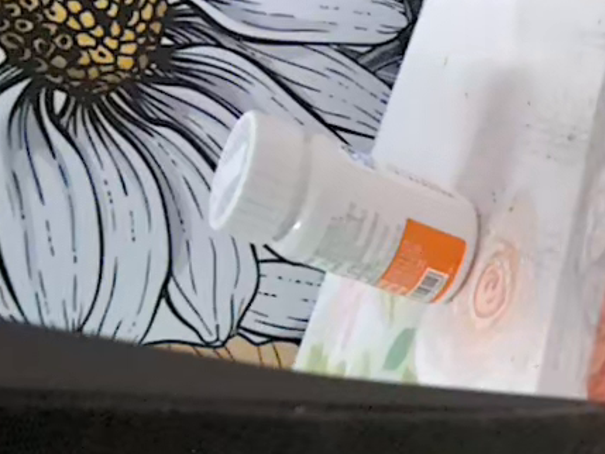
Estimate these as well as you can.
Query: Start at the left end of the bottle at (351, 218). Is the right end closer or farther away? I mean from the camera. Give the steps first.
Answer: Ends: right (471, 265); left (217, 165)
Axis, left to right (right, down, forward): [0.92, 0.33, 0.19]
Result: farther away
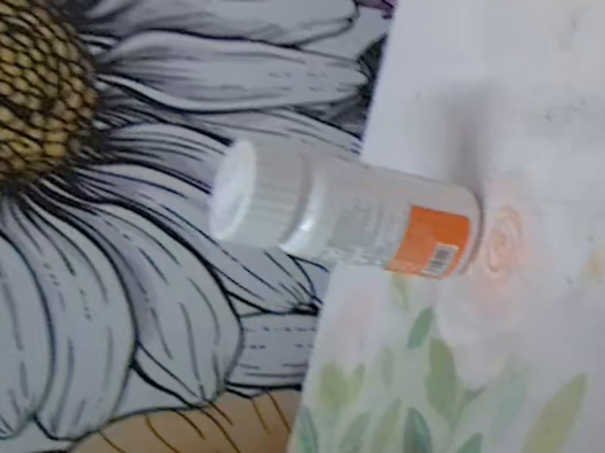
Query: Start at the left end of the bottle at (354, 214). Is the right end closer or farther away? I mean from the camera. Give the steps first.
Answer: Ends: right (476, 241); left (212, 183)
Axis, left to right (right, down, forward): [0.94, 0.23, 0.26]
Result: farther away
